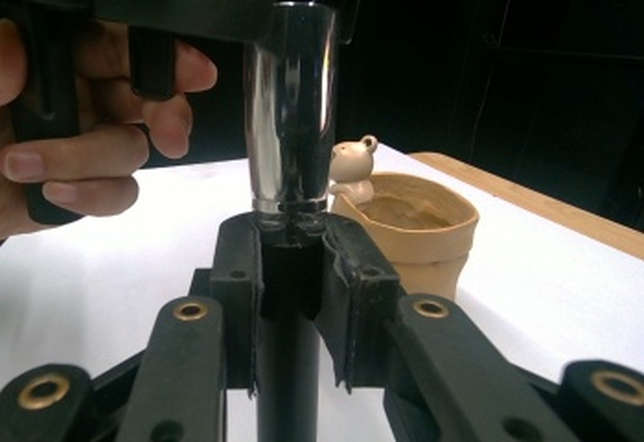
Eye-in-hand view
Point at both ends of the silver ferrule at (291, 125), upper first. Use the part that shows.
(296, 2) and (287, 234)

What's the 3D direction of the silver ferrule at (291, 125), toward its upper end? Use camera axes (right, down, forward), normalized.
(0.05, -0.99, -0.16)

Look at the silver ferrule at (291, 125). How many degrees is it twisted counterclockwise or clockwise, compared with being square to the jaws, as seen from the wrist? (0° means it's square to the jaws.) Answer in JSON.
{"direction": "CW", "degrees": 1}

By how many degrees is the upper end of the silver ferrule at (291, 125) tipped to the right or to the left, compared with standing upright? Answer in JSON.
{"direction": "left", "degrees": 1}

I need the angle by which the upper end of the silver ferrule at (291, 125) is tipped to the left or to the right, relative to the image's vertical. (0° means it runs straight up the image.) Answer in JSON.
{"direction": "right", "degrees": 2}

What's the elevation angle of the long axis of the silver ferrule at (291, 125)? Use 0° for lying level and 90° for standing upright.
72°

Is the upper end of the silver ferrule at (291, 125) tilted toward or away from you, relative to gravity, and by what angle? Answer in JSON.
{"direction": "away", "degrees": 18}

